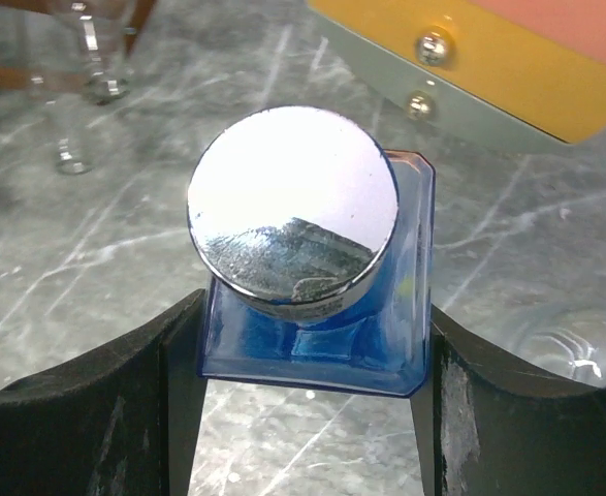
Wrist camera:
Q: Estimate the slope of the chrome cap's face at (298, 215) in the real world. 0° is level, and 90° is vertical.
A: 5°
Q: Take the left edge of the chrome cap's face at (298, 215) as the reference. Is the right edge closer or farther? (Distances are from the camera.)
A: Closer
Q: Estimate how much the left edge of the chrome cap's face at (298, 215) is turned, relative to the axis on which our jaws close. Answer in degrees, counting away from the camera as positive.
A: 5
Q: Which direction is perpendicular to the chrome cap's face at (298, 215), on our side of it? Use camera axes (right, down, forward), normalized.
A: [-0.16, -0.07, -0.99]
